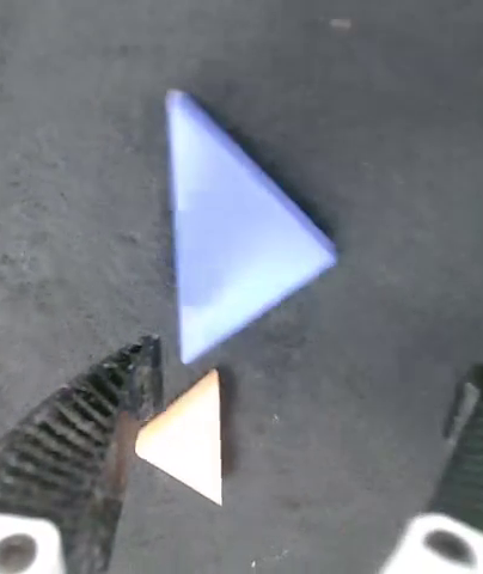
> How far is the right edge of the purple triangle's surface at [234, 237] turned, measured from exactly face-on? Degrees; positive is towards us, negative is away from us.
0
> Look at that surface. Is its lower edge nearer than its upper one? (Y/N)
N
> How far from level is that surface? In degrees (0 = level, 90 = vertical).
2 deg
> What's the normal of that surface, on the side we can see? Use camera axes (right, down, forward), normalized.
[0.01, 0.52, -0.85]
